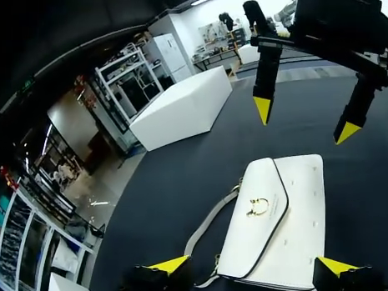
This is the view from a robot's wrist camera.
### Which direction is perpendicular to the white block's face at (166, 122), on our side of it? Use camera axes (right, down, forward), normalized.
[-0.32, 0.60, -0.73]

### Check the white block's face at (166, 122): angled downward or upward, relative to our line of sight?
downward

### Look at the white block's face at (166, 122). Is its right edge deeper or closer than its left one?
closer

